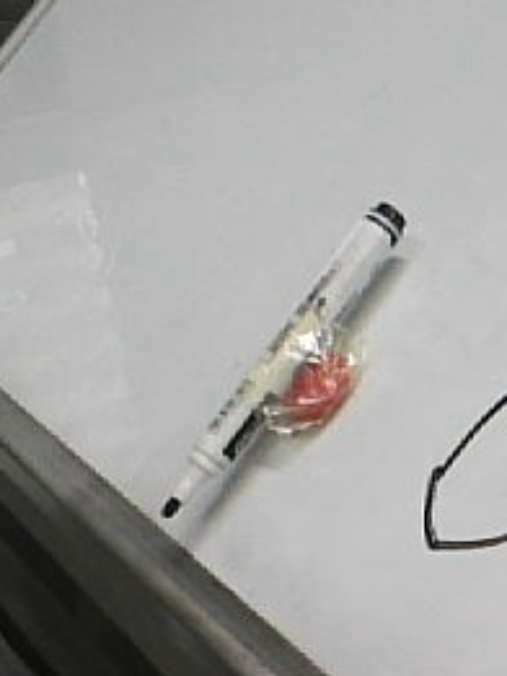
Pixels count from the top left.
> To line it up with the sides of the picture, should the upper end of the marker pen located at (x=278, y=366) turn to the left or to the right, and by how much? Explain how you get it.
Ends: upper (x=395, y=208); lower (x=166, y=518)
Result: turn it to the left by 37 degrees
